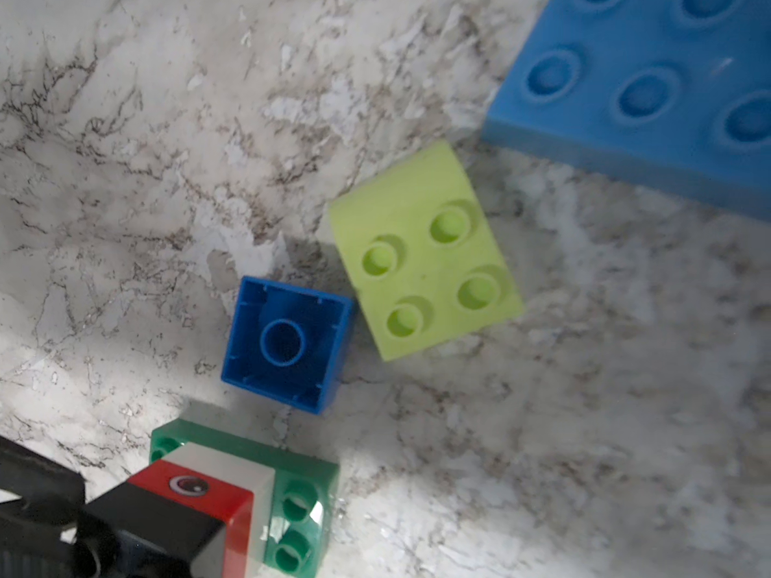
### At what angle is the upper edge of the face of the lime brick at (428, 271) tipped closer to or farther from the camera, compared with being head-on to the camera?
5° farther

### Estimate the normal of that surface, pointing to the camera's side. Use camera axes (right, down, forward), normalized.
(-0.08, -0.05, -1.00)

